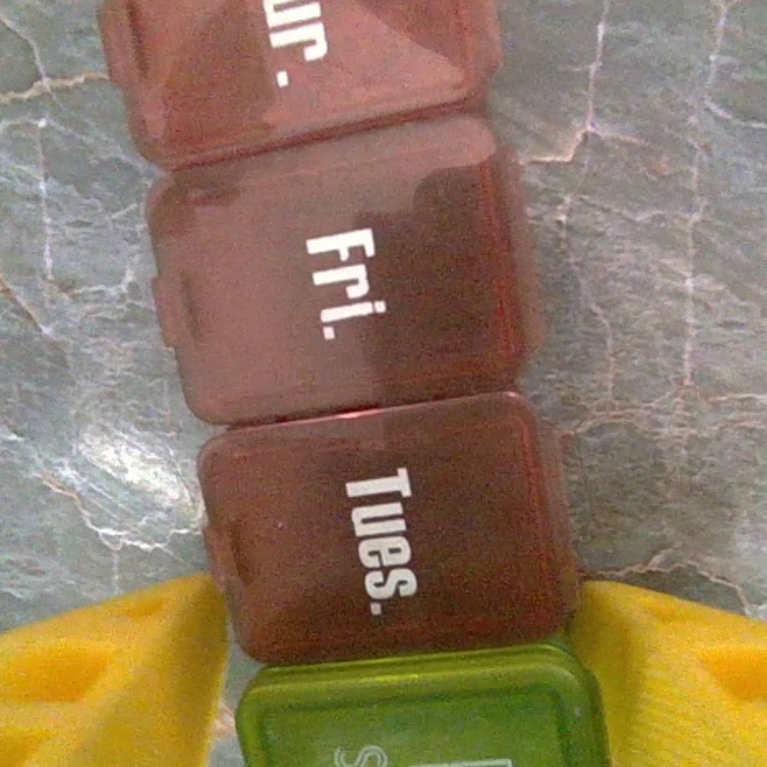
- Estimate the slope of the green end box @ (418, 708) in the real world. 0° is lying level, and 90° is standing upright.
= 3 deg
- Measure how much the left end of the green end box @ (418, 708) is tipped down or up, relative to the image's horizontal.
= Down by 3 deg
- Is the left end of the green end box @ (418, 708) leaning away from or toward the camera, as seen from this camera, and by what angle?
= Away from the camera by 7 deg
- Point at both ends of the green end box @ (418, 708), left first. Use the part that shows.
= (237, 717) and (599, 697)
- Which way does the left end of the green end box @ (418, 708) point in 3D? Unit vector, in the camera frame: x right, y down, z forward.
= [-0.99, 0.10, 0.13]
